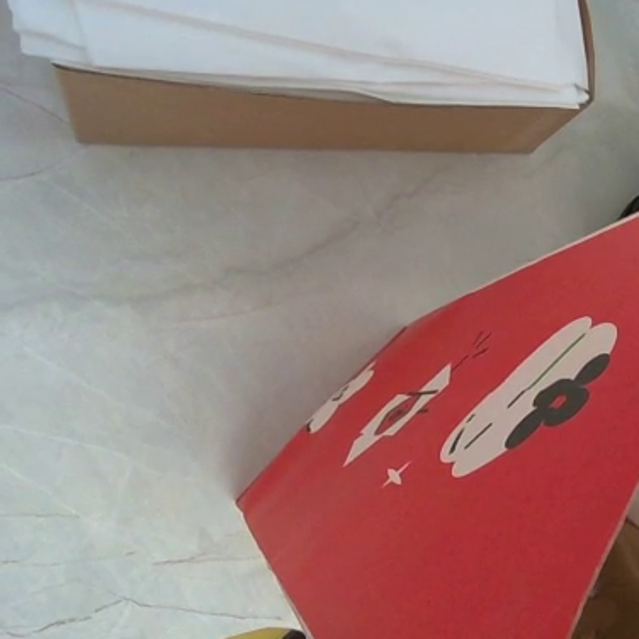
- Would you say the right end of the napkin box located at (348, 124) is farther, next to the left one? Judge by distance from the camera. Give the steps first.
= Ends: right (586, 137); left (64, 110)
Axis, left to right (right, down, forward): (0.97, -0.11, 0.22)
Result: Yes
